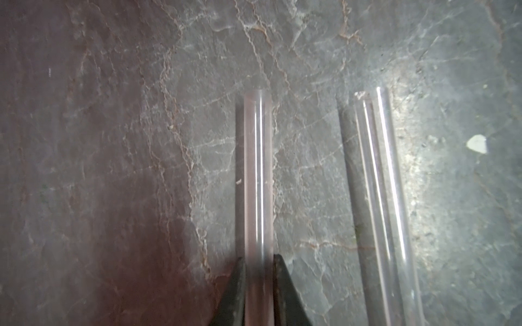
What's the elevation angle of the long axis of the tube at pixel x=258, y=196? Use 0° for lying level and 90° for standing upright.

1 degree

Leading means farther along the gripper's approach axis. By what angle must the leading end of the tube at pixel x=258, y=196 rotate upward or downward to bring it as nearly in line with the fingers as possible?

turn it 57 degrees downward

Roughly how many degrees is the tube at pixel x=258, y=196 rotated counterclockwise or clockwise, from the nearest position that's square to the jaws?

1 degree clockwise

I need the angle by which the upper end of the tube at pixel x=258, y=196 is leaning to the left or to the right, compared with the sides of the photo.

0 degrees

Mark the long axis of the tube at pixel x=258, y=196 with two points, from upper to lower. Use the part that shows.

x=258, y=89 and x=257, y=325

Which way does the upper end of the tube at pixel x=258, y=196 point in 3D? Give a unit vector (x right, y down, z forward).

(0.00, -1.00, 0.10)

